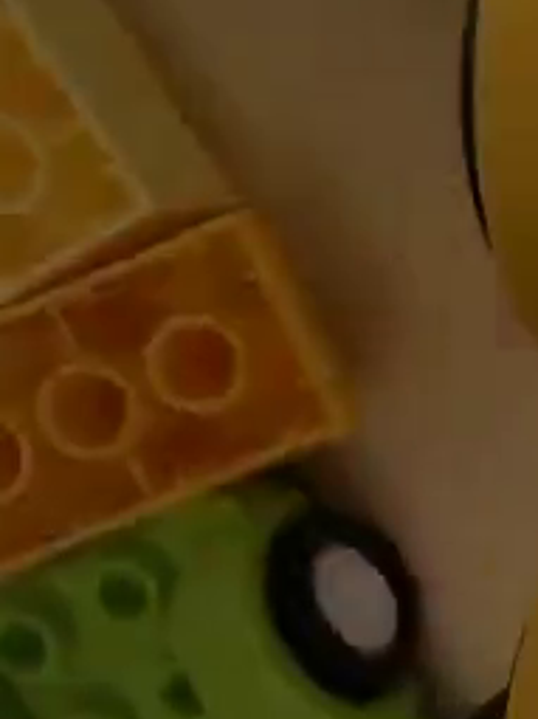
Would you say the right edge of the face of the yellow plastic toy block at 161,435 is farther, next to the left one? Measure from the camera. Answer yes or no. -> No.
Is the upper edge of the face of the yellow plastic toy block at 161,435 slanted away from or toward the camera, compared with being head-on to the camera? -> Toward the camera.
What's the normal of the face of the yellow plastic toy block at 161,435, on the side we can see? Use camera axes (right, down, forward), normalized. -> (-0.47, 0.11, -0.88)
